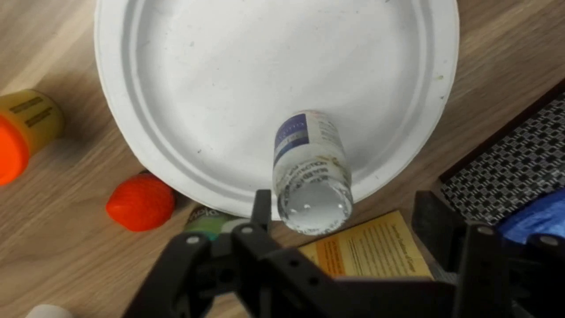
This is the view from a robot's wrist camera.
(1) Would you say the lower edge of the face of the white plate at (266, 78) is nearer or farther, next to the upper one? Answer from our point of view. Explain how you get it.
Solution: Normal (right, down, forward): (0.00, 0.48, -0.88)
Result: Farther.
